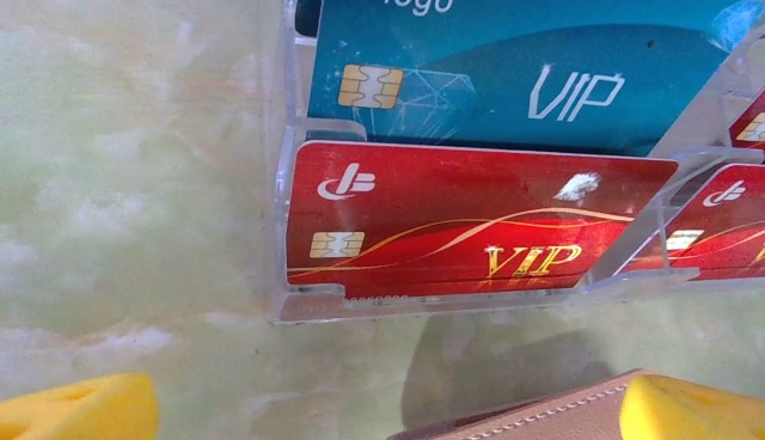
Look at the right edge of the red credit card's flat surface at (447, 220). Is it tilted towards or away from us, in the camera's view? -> away from us
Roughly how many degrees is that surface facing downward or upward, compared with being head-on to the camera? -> 50 degrees downward
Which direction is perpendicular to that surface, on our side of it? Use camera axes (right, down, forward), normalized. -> (0.21, 0.73, -0.65)
